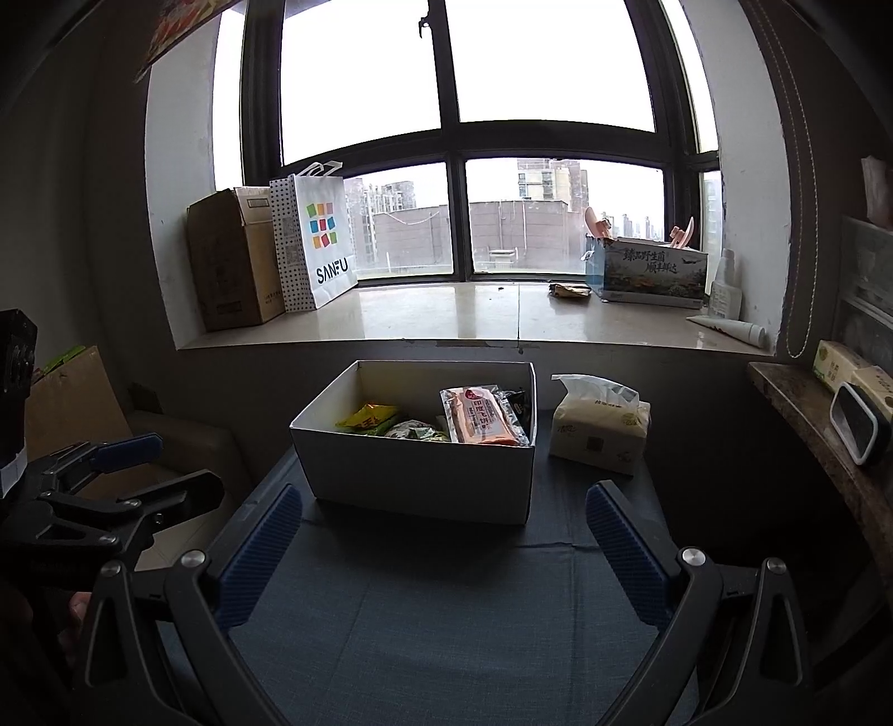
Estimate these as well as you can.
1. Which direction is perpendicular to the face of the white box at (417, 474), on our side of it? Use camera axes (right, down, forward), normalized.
(-0.20, 0.40, -0.89)
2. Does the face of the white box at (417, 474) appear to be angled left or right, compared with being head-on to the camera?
Left.
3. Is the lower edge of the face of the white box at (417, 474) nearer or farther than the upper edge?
Farther.
